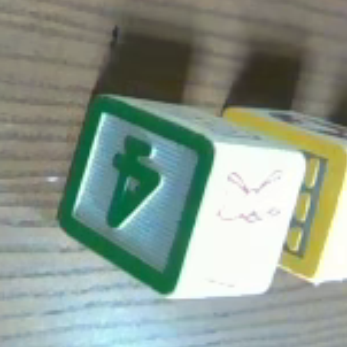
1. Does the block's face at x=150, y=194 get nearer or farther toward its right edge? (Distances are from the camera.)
Nearer
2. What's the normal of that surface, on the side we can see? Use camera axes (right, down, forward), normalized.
[-0.57, -0.04, -0.82]
